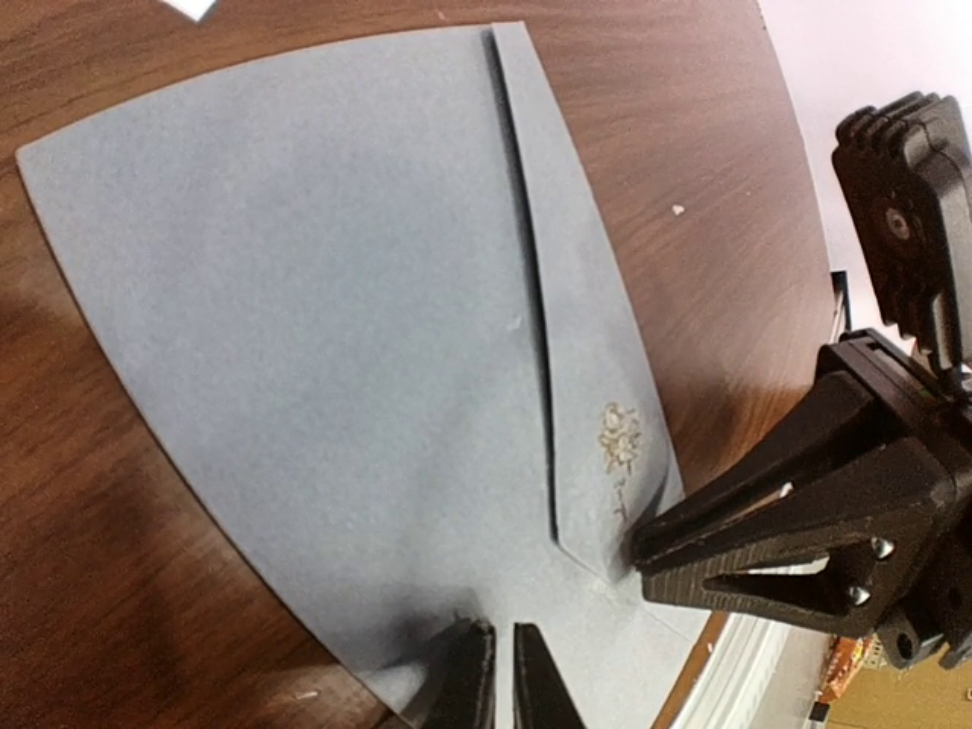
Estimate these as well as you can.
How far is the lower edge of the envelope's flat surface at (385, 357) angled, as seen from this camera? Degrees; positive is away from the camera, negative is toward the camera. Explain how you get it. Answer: Normal (right, down, forward): x=0.68, y=-0.04, z=-0.73
Result: -3
